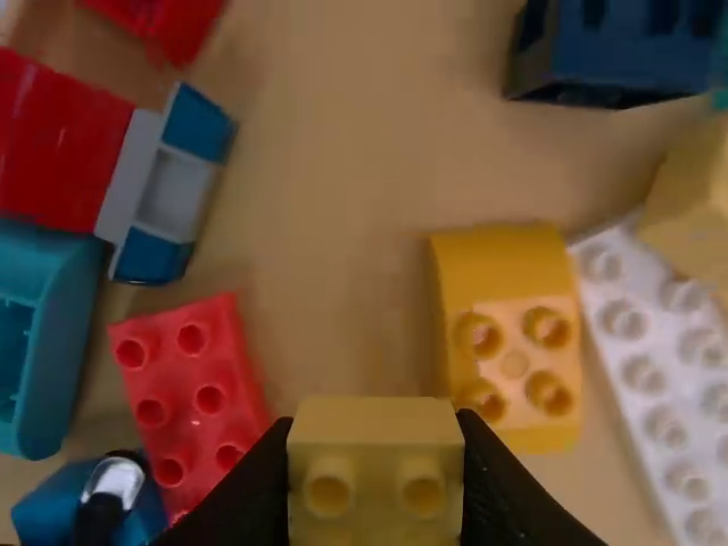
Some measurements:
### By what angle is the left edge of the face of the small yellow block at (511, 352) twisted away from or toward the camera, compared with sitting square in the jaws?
Toward by 2°

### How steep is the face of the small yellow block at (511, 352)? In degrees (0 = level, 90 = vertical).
7°

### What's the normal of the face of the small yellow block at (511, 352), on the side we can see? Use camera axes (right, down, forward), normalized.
[0.02, 0.02, -1.00]

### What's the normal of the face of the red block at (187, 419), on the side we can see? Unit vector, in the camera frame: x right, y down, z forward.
[-0.02, 0.07, -1.00]

